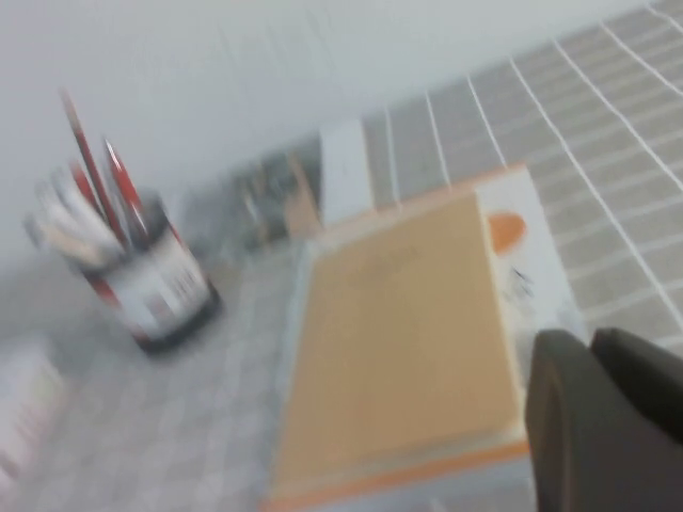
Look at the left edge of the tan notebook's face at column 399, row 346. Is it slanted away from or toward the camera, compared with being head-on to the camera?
Away from the camera
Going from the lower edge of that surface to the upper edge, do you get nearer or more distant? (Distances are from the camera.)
More distant
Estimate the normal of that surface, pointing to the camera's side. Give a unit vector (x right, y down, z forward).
[-0.46, -0.74, -0.49]
